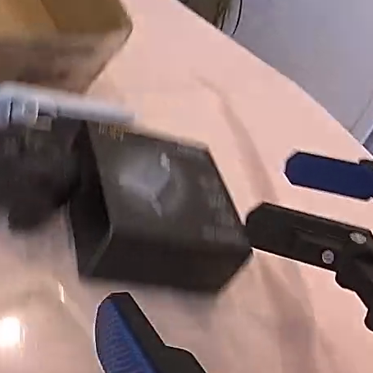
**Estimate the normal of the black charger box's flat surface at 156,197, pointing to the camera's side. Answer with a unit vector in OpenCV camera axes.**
(0.47, -0.70, -0.54)

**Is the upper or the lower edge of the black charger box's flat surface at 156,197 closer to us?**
the lower edge

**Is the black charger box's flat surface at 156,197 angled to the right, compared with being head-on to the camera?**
yes

